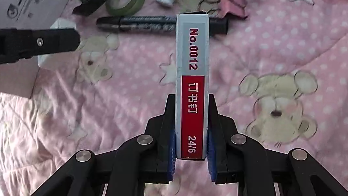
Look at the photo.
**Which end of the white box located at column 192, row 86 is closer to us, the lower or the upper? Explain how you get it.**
Ends: upper column 195, row 13; lower column 189, row 159
Axis, lower to upper (right, down, forward): (0.03, -0.98, -0.21)
Result: Upper

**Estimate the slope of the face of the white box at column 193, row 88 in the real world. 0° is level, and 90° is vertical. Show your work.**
Normal (right, down, forward): (-0.11, 0.21, -0.97)
Up: (-0.36, -0.07, -0.93)
Result: 22 degrees

